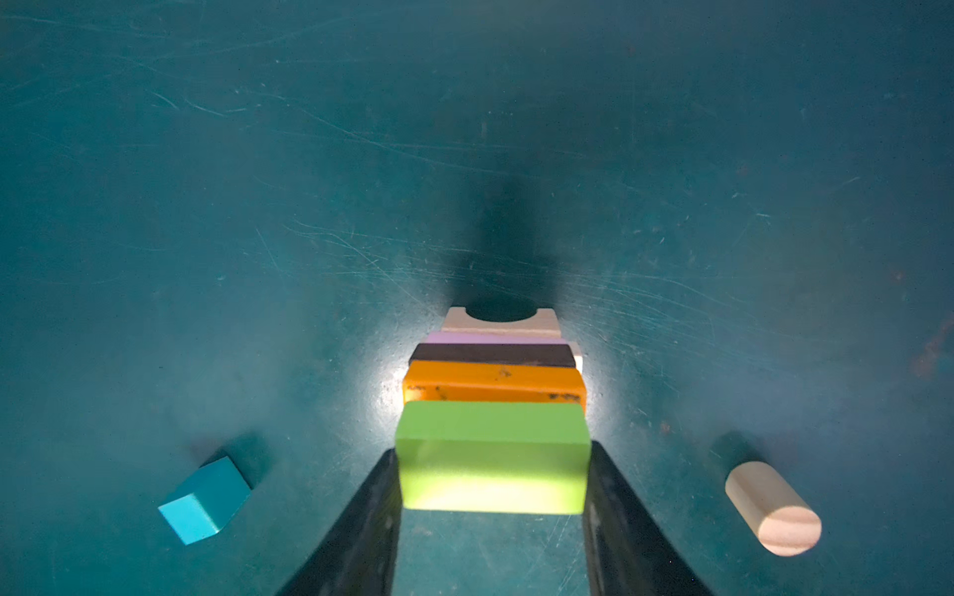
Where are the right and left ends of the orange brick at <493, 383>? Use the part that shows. <585, 387> and <403, 379>
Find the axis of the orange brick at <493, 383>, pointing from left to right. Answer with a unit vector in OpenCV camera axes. x=1.00, y=0.03, z=-0.05
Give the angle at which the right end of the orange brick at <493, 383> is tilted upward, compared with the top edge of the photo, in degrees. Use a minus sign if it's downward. -3
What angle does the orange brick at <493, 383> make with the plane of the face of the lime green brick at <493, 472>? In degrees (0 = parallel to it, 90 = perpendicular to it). 0°
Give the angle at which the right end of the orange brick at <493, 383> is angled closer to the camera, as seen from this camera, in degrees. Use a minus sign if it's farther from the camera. 0
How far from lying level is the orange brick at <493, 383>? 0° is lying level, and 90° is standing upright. 2°
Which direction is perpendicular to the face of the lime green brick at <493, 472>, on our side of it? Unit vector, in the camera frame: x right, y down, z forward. x=-0.06, y=0.28, z=-0.96
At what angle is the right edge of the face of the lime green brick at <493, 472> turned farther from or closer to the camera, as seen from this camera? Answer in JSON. {"direction": "closer", "degrees": 1}
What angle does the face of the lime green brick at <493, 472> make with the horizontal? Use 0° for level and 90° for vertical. 3°
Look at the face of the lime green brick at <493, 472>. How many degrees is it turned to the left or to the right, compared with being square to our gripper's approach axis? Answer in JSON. {"direction": "left", "degrees": 4}
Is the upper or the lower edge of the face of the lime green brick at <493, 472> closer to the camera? the upper edge
